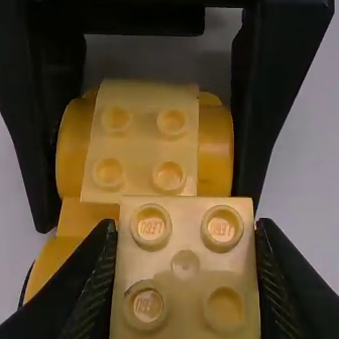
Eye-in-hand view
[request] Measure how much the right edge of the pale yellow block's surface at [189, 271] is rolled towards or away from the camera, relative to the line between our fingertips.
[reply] 0°.
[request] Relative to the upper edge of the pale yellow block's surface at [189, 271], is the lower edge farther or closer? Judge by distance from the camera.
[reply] Closer.
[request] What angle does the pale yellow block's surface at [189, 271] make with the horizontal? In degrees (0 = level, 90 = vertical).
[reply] 3°.
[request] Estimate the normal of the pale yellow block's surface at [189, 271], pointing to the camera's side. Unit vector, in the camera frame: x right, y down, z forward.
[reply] x=-0.02, y=-0.38, z=-0.92
